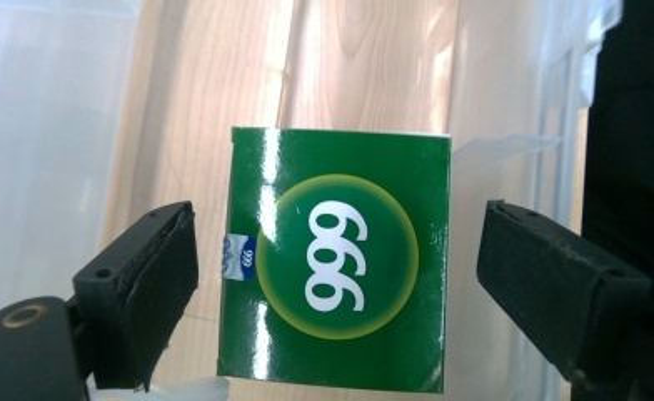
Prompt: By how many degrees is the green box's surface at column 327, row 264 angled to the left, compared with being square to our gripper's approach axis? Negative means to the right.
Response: 6

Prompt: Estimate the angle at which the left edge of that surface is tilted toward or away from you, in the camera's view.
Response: 1° away

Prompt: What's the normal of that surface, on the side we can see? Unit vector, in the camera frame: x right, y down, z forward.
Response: x=-0.02, y=-0.07, z=-1.00

